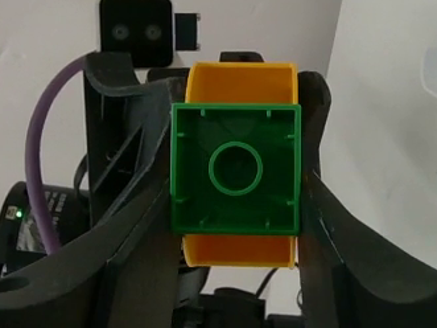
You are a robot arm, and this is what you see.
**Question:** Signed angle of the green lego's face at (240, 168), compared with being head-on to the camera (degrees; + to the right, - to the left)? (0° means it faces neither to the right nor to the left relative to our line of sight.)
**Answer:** -5

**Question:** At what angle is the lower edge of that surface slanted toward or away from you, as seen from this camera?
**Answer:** 0 degrees

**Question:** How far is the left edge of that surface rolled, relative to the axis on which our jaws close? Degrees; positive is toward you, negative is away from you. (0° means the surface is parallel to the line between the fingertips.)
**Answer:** -2

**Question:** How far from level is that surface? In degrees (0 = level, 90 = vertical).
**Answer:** 80 degrees

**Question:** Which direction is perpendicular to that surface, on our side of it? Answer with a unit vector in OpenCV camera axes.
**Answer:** [-0.13, -0.01, -0.99]

